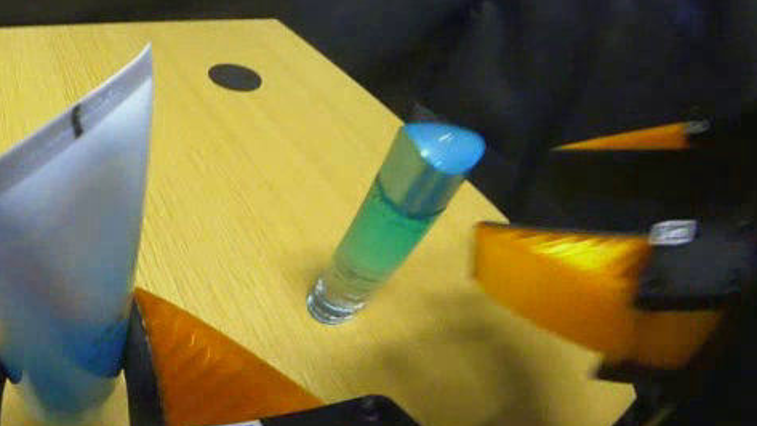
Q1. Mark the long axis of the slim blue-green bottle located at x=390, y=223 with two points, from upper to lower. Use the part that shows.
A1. x=449, y=120 and x=318, y=320

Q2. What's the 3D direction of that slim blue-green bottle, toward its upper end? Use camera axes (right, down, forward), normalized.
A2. (0.36, -0.67, -0.65)

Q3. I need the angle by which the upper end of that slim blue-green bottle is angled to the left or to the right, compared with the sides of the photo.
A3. right by 33 degrees

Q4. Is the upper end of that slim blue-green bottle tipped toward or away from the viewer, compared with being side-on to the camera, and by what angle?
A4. toward by 44 degrees

